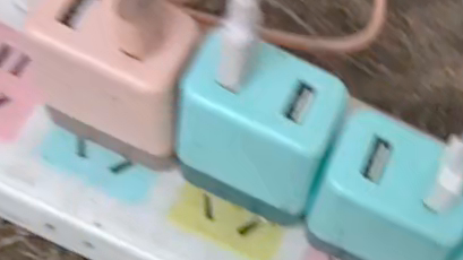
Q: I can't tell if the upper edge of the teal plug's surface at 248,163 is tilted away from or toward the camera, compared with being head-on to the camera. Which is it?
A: toward the camera
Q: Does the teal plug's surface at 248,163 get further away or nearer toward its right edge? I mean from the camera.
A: nearer
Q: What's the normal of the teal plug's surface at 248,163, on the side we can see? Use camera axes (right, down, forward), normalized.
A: x=-0.43, y=0.72, z=-0.54
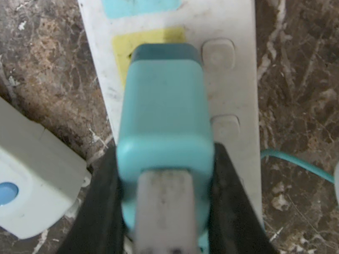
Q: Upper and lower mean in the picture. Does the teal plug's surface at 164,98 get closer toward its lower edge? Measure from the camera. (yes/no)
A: yes
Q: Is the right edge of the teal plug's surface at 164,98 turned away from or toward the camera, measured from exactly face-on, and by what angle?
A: 3° toward the camera
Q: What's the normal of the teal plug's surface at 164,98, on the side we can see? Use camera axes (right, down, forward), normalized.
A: x=-0.02, y=-0.65, z=-0.76
